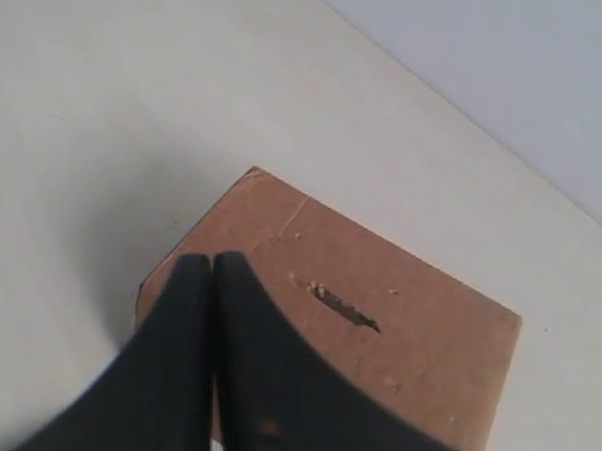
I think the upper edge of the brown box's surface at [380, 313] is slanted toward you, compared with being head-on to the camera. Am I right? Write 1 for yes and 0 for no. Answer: 0
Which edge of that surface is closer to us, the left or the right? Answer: Left.
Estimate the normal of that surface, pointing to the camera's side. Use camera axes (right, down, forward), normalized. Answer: x=0.23, y=-0.63, z=-0.74
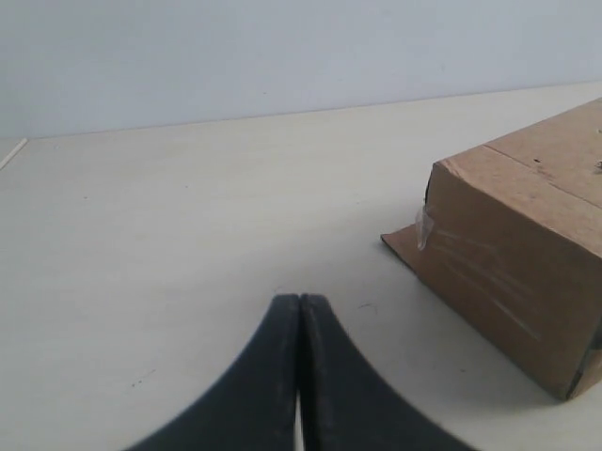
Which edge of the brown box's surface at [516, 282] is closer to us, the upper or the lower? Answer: Upper.
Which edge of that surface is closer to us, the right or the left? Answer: Right.
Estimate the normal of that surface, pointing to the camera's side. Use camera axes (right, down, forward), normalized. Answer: x=-0.84, y=0.34, z=-0.42
